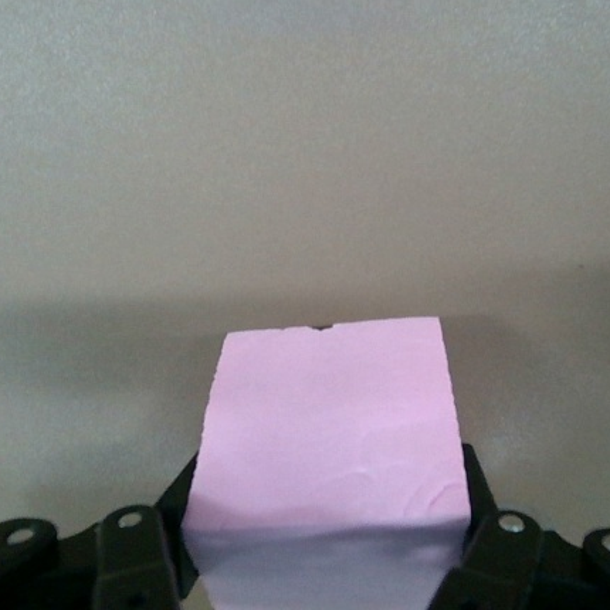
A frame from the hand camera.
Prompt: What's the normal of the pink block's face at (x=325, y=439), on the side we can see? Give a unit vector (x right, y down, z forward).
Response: (-0.13, -0.73, -0.67)

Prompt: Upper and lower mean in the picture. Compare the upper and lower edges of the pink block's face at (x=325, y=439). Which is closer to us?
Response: the lower edge

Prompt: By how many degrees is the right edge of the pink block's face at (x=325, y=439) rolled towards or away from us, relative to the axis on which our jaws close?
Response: 2° towards us

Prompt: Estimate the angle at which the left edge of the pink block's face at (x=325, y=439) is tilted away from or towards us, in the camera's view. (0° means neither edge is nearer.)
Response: 7° away from us

